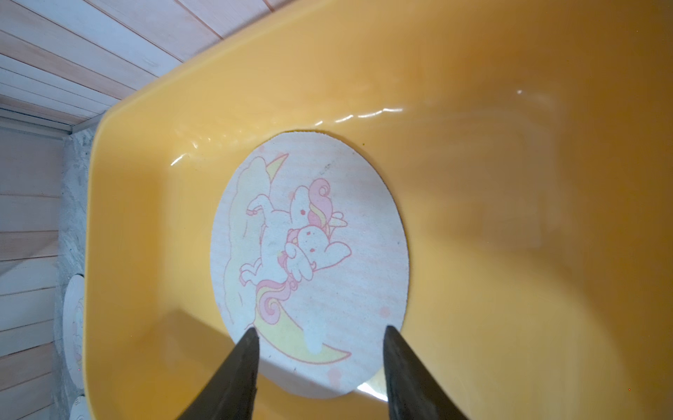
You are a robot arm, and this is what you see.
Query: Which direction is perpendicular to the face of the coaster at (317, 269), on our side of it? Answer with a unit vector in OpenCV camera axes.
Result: x=-0.47, y=-0.01, z=-0.88
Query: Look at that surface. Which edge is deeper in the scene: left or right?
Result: Left
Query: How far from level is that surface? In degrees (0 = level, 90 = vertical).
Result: 1°
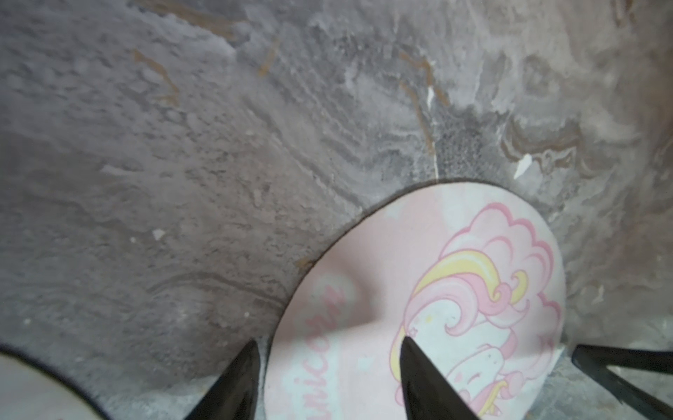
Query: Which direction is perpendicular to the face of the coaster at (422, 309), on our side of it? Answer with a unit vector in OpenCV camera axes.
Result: x=0.29, y=0.21, z=-0.93
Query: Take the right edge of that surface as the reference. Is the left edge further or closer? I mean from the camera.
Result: Closer
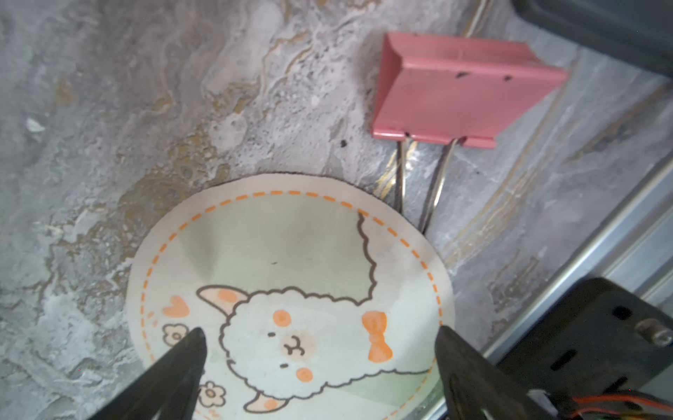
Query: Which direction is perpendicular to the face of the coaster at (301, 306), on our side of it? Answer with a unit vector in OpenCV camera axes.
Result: x=0.04, y=0.35, z=-0.94
